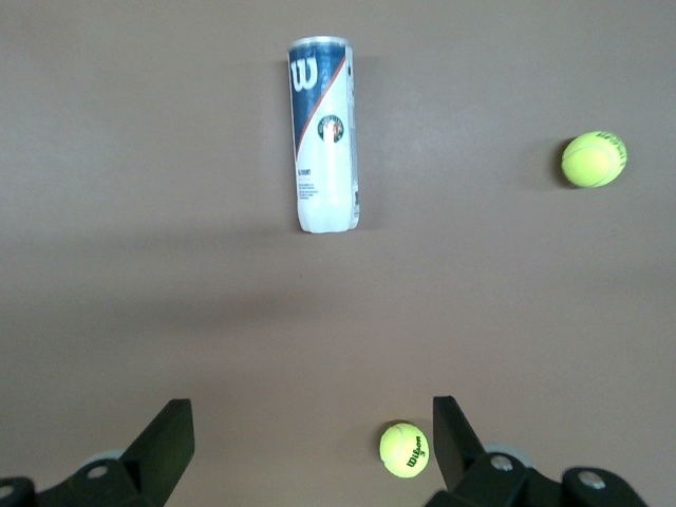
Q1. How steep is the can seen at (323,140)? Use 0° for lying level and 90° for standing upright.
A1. 0 degrees.

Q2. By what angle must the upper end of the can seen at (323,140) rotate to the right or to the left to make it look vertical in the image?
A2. Turn it 3 degrees right.

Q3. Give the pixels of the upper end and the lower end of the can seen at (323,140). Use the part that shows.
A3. (318,36) and (327,232)

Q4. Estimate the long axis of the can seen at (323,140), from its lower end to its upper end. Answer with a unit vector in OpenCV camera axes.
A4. [-0.04, -0.98, -0.18]

